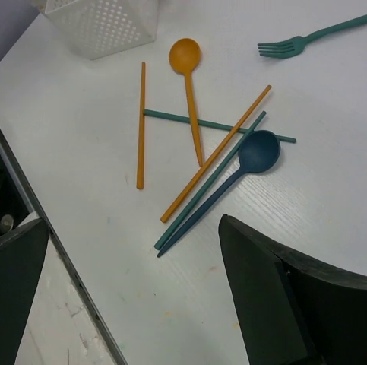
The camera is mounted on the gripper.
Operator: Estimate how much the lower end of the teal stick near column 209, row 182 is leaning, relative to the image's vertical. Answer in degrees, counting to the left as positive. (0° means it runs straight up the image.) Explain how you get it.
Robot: Ends: lower column 156, row 248; upper column 265, row 111
Result: 39
